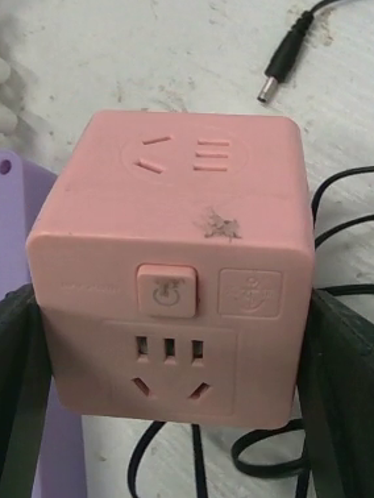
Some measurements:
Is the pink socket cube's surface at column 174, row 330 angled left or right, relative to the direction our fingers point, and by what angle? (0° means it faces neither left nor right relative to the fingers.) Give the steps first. Normal (right, down, forward): [-0.11, 0.57, -0.81]
Fingers: [-0.01, -0.79, 0.62]
Result: Left by 7 degrees
